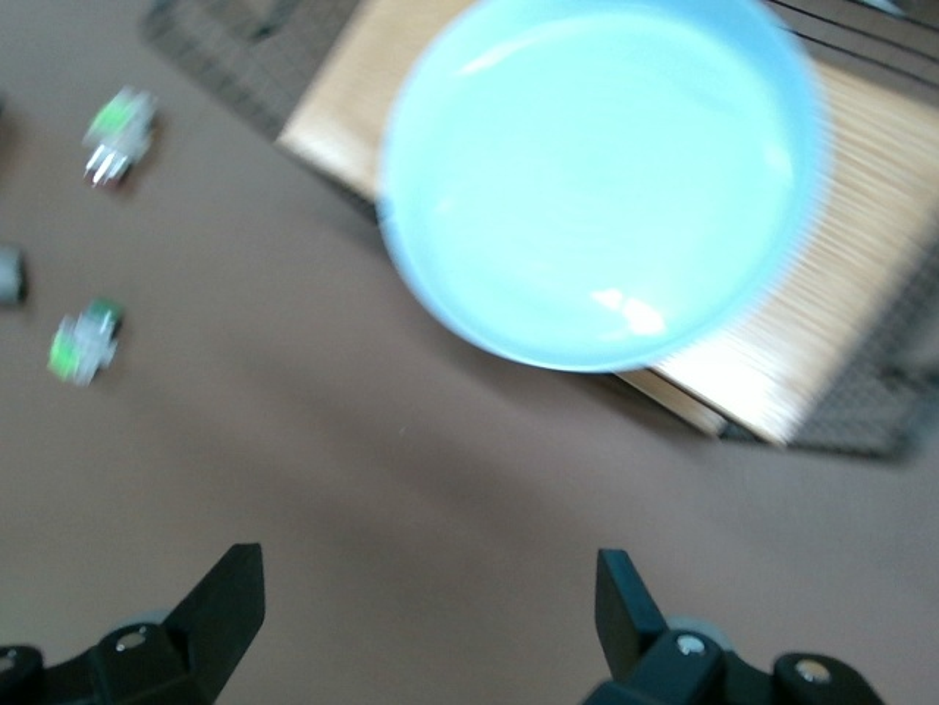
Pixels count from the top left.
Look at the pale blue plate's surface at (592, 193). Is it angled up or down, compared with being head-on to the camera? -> up
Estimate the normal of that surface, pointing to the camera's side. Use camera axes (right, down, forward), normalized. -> [-0.25, -0.11, -0.96]
